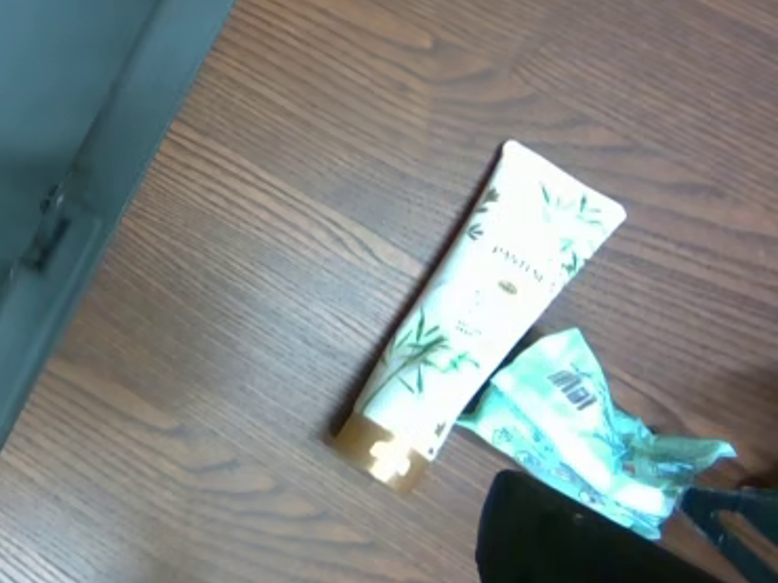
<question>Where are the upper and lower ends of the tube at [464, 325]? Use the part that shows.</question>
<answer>[575, 167] and [362, 469]</answer>
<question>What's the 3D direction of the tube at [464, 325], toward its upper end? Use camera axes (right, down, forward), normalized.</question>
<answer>x=0.54, y=-0.79, z=0.30</answer>
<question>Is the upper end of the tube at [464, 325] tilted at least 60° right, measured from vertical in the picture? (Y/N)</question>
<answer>N</answer>
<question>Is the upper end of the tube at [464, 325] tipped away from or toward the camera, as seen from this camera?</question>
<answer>Away</answer>
